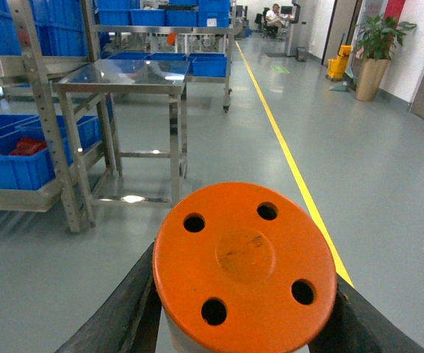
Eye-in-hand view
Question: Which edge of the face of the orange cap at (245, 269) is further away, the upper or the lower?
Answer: Upper

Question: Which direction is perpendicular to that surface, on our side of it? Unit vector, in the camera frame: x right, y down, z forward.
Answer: [0.05, -0.45, -0.89]

